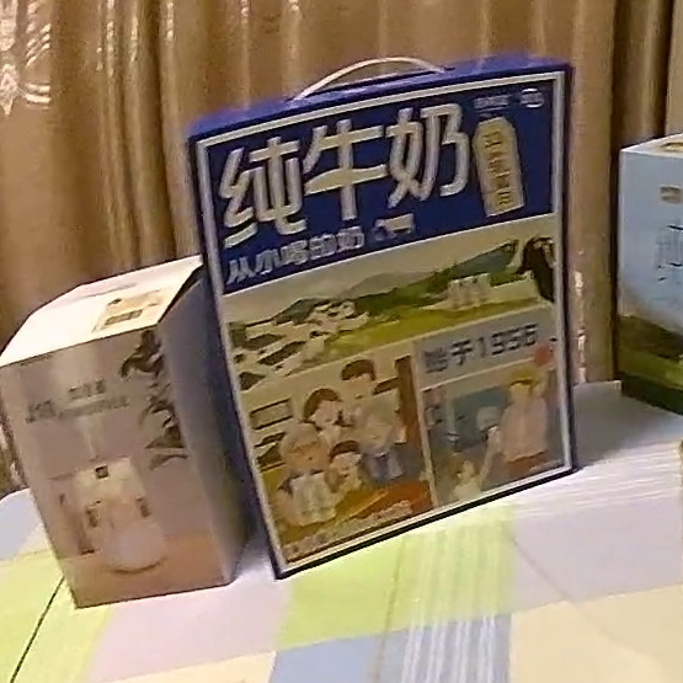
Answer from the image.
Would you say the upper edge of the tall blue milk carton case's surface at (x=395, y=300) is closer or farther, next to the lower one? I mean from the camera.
closer
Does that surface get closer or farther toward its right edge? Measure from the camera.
farther
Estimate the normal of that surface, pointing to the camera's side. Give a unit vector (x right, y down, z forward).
[0.18, 0.29, -0.94]
